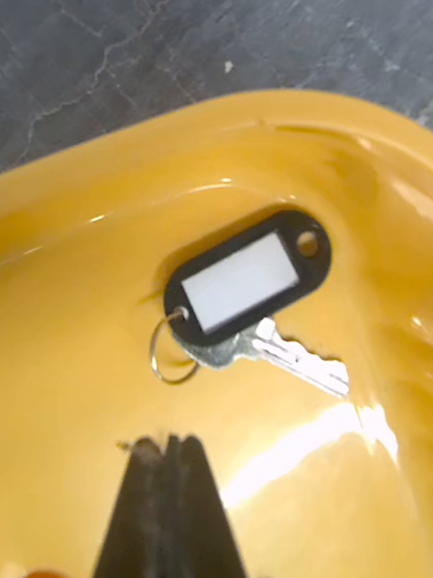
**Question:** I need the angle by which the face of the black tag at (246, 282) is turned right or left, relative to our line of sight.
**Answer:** 10° right

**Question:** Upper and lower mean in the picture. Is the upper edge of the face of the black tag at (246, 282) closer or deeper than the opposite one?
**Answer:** closer

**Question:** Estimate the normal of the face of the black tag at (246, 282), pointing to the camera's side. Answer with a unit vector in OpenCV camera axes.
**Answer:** [0.12, 0.19, -0.98]

